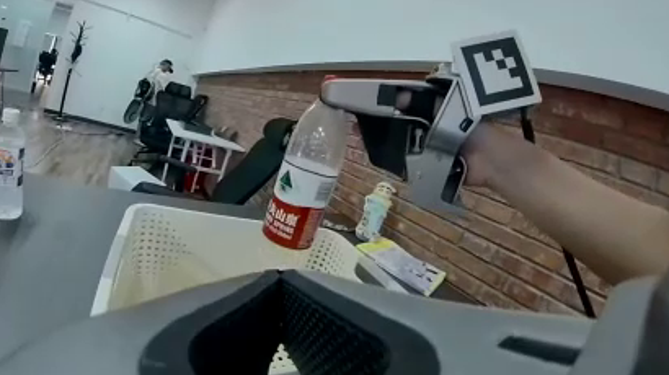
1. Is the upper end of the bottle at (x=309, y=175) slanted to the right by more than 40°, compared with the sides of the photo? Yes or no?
no
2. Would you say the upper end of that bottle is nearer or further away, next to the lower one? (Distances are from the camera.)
nearer
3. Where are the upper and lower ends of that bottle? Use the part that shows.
(x=331, y=103) and (x=286, y=247)
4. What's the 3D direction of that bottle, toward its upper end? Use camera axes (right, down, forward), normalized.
[0.31, -0.93, -0.19]
